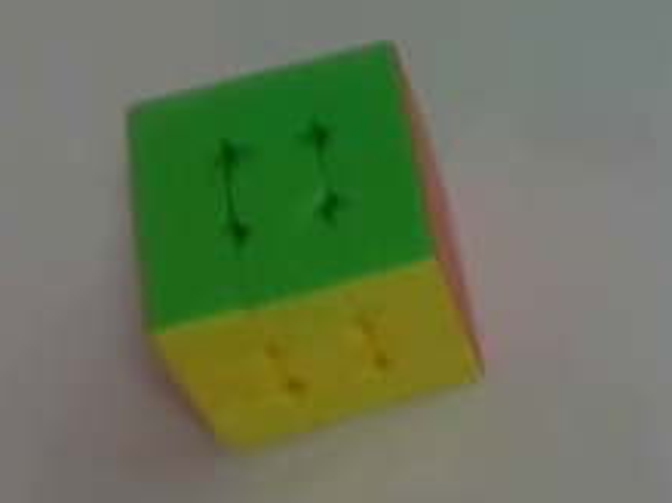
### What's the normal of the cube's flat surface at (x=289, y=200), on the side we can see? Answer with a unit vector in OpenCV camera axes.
x=-0.23, y=-0.49, z=-0.84

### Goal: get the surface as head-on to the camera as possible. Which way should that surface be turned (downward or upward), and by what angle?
Turn it down by 32°.

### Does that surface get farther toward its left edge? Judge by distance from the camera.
Yes.

